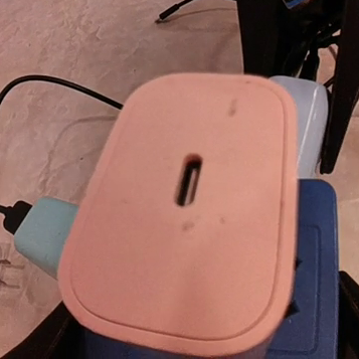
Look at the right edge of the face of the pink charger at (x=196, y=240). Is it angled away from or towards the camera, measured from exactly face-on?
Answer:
towards the camera
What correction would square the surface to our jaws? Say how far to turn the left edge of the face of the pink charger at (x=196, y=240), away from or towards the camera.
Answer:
turn it 7° towards the camera
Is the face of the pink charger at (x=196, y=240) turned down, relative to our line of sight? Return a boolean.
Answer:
false
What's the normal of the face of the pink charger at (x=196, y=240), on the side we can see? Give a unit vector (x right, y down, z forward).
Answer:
(-0.21, -0.44, -0.87)
